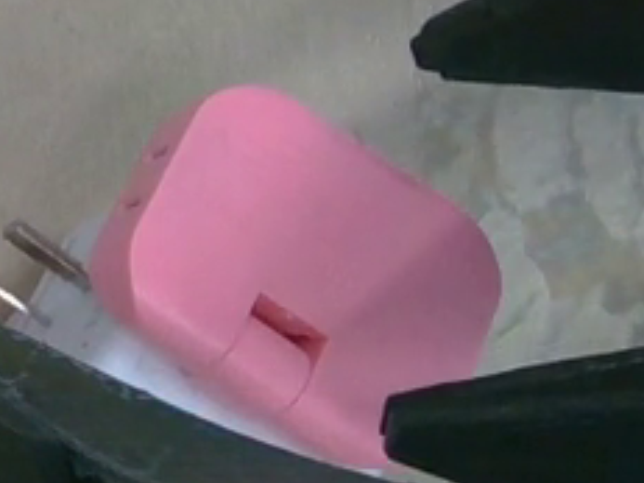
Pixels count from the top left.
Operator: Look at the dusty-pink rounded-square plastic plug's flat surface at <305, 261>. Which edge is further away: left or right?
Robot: right
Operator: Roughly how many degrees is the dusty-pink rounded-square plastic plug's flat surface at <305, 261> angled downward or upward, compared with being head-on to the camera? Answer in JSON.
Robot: {"direction": "up", "degrees": 12}
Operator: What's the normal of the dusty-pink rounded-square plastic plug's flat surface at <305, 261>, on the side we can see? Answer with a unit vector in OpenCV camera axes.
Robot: (0.56, -0.18, -0.81)
